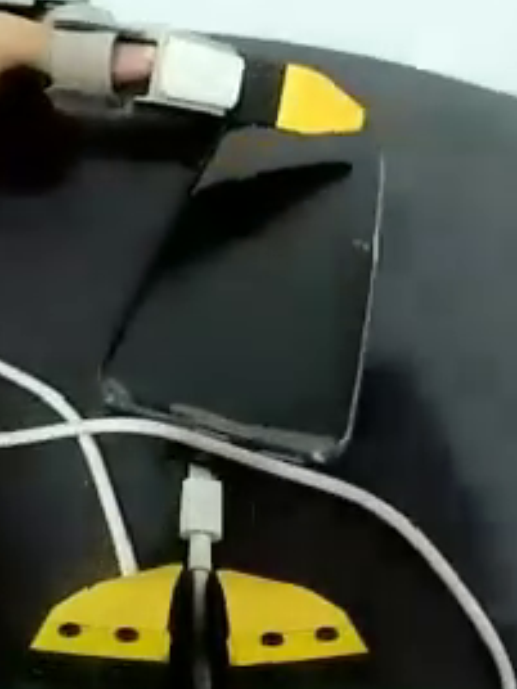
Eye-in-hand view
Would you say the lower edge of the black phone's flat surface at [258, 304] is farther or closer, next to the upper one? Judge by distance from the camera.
closer

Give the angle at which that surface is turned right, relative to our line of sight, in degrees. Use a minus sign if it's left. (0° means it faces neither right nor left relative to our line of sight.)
11

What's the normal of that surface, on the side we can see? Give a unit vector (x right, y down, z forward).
(0.15, -0.60, -0.79)

